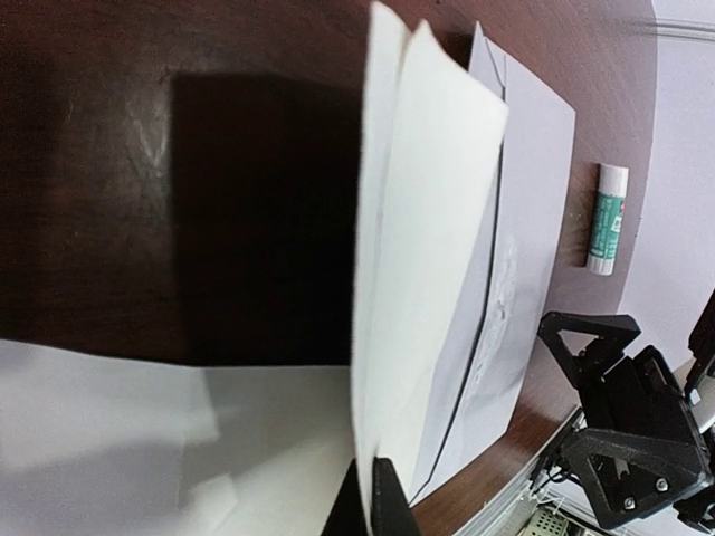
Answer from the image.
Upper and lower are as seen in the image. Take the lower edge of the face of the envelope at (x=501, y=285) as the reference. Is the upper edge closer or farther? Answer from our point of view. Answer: closer
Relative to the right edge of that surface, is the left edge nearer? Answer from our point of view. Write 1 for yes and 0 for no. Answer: 1
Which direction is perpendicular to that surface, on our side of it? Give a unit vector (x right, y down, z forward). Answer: (0.66, 0.26, -0.71)
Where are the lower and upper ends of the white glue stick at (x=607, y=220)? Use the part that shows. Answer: (x=598, y=274) and (x=614, y=165)
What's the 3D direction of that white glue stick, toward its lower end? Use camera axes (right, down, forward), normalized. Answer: (0.02, 0.94, 0.35)
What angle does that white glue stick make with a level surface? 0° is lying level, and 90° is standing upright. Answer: 0°
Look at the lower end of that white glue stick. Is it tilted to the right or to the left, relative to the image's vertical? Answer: left
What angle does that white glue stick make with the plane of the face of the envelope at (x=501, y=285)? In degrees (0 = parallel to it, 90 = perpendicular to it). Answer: 0°
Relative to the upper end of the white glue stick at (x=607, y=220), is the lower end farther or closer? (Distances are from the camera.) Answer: farther
